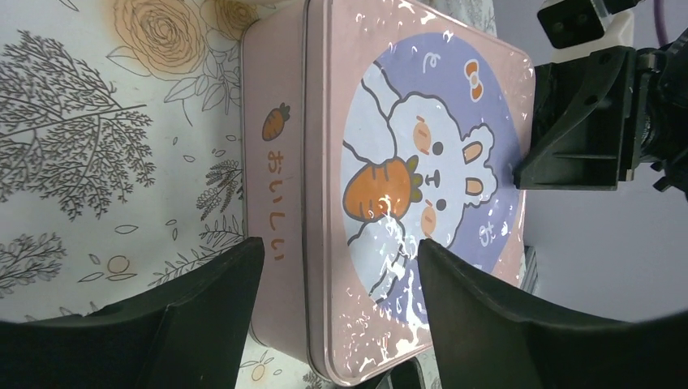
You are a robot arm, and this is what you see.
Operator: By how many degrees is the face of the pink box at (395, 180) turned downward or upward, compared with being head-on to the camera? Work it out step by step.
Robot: Normal (right, down, forward): (0.66, 0.06, -0.75)
Result: downward by 2°
